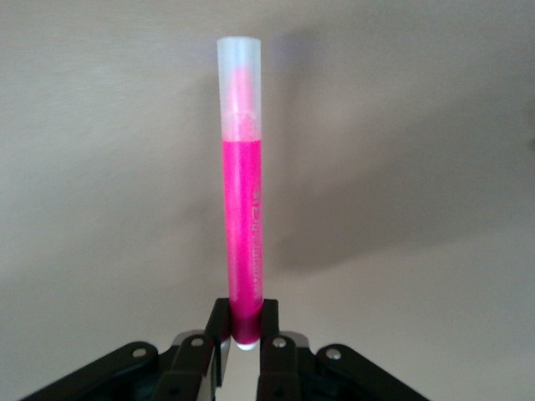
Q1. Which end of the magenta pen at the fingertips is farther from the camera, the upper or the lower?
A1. Lower

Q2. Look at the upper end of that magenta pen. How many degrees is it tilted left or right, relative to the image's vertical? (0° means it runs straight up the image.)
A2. 1° left

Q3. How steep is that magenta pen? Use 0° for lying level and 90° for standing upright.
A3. 8°

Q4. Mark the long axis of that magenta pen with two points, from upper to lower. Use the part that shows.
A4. (x=240, y=37) and (x=246, y=349)

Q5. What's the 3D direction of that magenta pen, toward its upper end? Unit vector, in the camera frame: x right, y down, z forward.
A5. x=0.00, y=-0.96, z=-0.26

